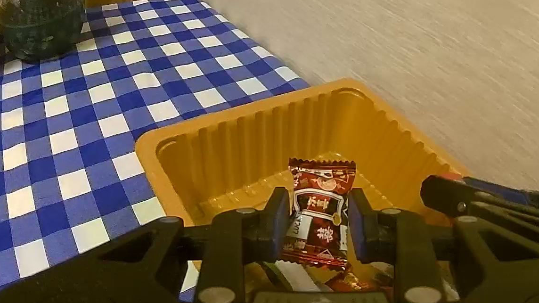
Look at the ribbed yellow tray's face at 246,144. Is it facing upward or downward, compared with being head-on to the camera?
down

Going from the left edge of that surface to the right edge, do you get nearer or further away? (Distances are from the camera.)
further away

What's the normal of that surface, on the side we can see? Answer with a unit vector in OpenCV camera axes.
[0.56, 0.44, -0.71]

